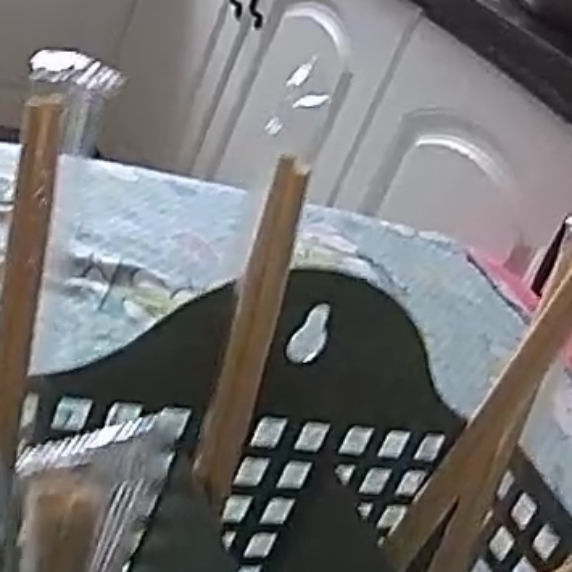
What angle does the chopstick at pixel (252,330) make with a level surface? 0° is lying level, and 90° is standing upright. 80 deg
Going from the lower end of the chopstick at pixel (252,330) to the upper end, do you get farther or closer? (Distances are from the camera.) closer
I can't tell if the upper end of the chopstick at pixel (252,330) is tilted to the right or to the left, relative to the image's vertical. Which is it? right
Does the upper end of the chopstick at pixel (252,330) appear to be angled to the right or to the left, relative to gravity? left
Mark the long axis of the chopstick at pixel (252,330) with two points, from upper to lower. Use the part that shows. (294,157) and (206,502)
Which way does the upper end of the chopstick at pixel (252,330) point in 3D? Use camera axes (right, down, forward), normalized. x=0.23, y=-0.88, z=-0.42
